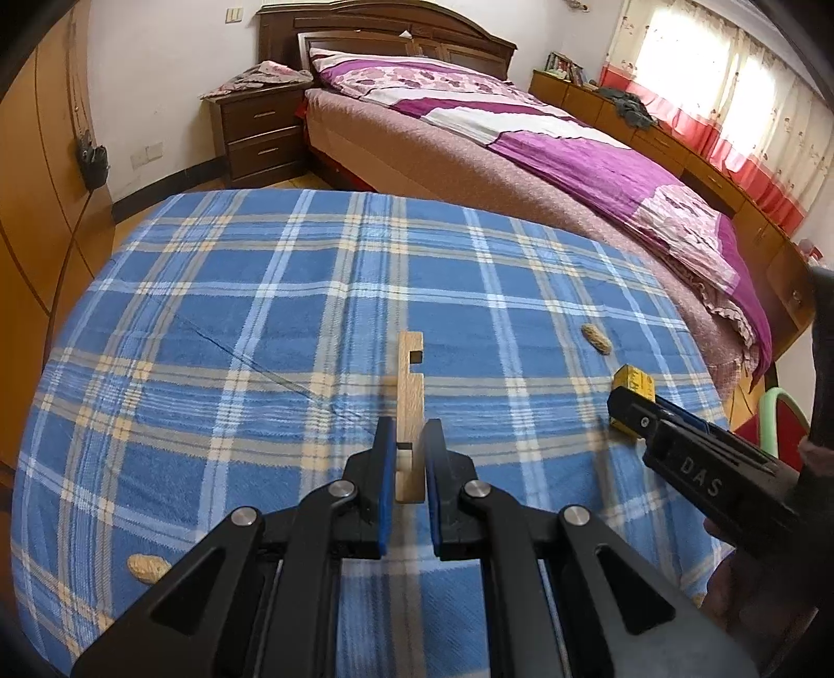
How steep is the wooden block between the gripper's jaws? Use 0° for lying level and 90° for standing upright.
4°
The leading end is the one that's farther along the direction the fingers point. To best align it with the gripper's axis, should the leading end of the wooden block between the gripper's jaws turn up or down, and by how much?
Turn it down by 42°
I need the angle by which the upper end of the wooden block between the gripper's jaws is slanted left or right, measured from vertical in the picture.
0°
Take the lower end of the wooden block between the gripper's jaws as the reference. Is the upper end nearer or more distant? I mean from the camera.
More distant
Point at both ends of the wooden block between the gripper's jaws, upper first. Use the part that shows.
<409, 331> and <410, 503>
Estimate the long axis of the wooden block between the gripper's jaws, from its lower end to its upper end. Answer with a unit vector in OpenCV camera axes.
[-0.02, -0.83, 0.56]
